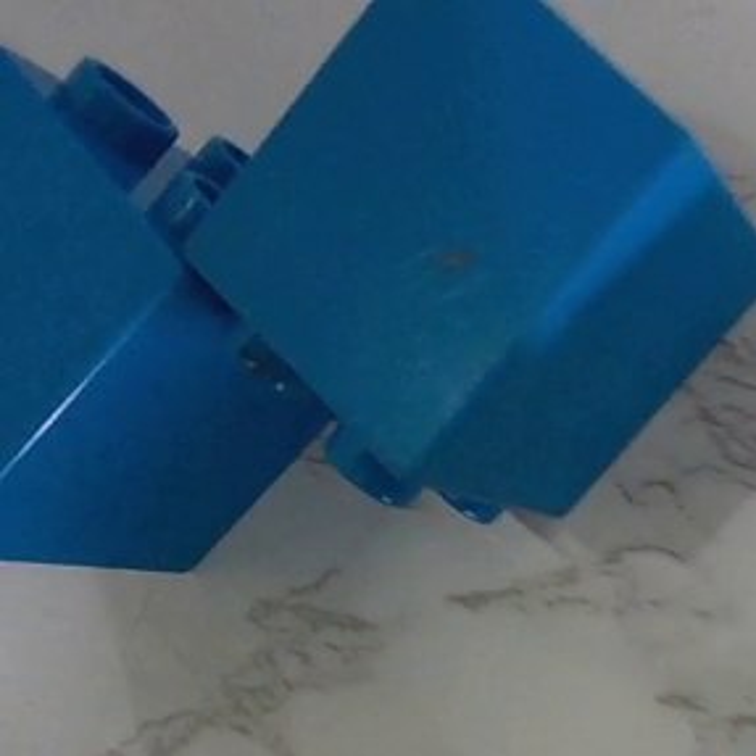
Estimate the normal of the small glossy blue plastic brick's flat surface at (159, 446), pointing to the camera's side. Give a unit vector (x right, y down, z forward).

(0.52, 0.67, -0.53)

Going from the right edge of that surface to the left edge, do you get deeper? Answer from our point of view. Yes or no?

no

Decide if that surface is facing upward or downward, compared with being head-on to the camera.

down

